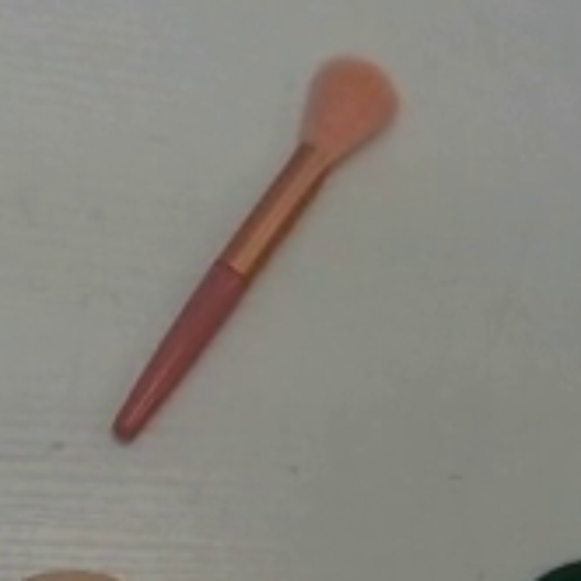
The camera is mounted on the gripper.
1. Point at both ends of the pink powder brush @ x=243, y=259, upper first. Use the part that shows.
x=379, y=67 and x=117, y=437
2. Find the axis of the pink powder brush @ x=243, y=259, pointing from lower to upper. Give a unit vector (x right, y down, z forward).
(0.53, -0.75, 0.40)
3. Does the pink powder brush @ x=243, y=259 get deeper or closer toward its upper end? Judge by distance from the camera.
deeper
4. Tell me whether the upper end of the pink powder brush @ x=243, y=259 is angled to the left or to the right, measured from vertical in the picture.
right
